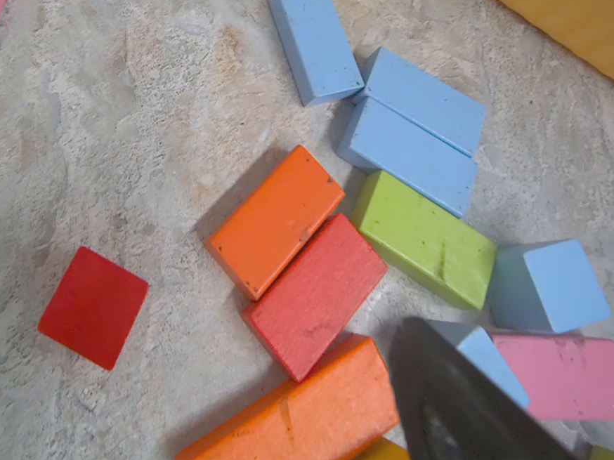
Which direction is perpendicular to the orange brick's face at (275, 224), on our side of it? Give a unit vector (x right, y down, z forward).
(0.34, -0.09, -0.94)
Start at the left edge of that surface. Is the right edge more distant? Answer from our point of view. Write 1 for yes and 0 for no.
1
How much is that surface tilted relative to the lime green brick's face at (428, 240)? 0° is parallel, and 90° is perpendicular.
2 deg
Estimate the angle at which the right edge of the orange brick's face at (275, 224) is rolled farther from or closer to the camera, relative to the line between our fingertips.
farther by 7 deg
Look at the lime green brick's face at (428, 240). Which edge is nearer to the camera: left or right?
left
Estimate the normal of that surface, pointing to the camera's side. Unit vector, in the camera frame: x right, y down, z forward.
(0.36, -0.07, -0.93)
